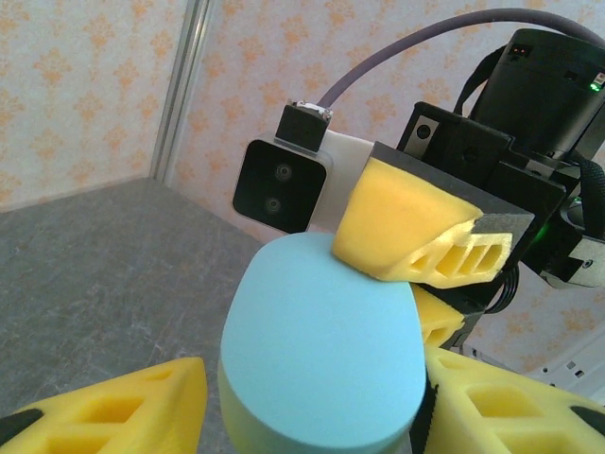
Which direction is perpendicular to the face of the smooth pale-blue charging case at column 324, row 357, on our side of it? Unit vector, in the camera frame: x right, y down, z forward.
x=0.15, y=-0.80, z=-0.58
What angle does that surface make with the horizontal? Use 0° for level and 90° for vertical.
16°
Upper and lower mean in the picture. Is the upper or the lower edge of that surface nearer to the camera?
lower
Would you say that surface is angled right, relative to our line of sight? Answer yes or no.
yes
